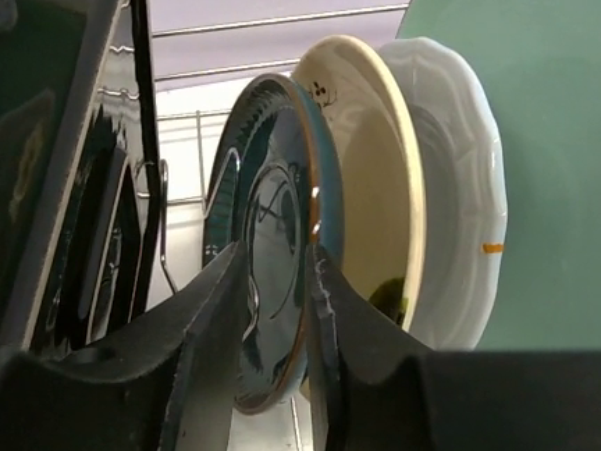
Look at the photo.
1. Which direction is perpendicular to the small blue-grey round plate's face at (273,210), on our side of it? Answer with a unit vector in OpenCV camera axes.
[-0.89, -0.08, -0.44]
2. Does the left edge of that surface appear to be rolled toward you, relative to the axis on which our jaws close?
No
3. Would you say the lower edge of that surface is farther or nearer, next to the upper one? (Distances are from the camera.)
Nearer
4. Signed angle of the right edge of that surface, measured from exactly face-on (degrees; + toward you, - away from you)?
67
